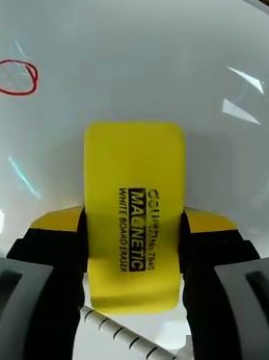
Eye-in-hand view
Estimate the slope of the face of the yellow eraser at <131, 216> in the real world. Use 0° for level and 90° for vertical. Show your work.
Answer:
Normal (right, down, forward): [0.06, 0.09, -0.99]
Up: [0.15, 0.07, -0.99]
Result: 6°
